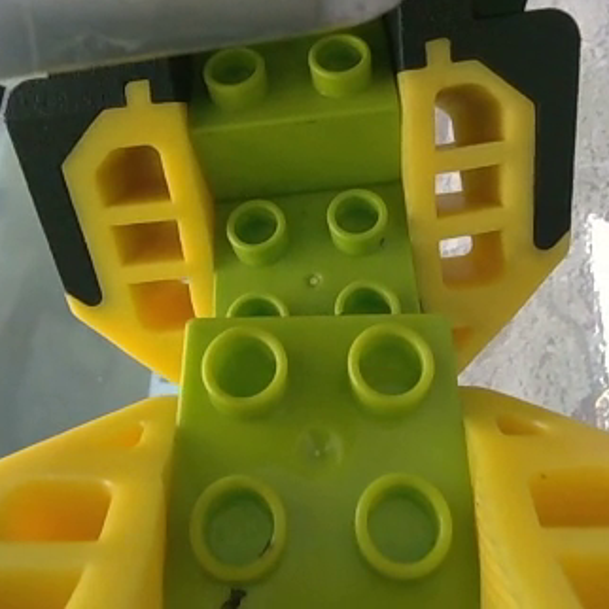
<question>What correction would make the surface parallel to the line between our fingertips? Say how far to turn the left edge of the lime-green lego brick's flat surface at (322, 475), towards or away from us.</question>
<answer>turn it towards us by 2 deg</answer>
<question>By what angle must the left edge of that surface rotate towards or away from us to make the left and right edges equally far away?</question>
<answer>turn it towards us by 2 deg</answer>
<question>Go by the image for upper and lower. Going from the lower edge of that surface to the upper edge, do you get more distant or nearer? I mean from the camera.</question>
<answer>more distant</answer>
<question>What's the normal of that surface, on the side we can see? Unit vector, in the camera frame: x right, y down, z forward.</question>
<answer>x=-0.06, y=-0.44, z=-0.90</answer>
